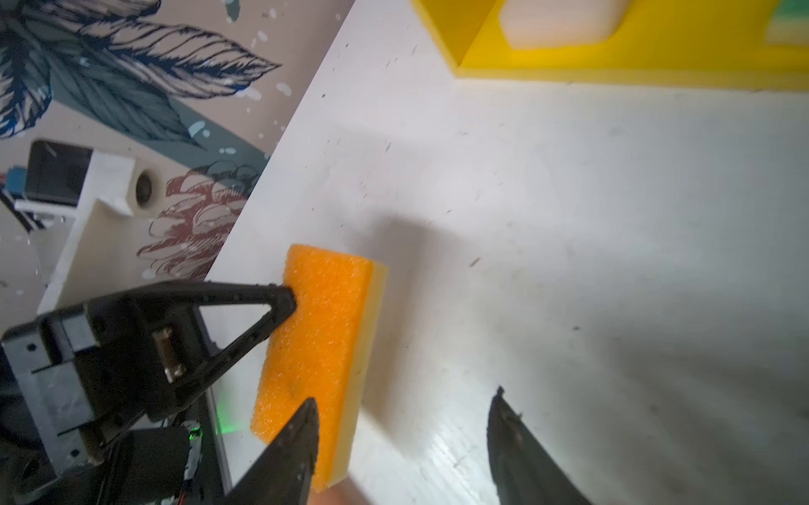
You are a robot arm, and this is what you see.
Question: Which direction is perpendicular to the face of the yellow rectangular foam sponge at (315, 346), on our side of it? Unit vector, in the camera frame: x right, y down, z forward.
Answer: [-0.51, -0.15, -0.85]

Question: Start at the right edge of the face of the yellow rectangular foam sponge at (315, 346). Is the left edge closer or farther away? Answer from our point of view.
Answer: farther away

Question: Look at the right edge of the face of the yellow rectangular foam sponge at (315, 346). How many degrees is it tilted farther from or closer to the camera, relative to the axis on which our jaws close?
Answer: 31 degrees closer to the camera

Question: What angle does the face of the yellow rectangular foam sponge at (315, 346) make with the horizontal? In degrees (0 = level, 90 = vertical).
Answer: 13 degrees

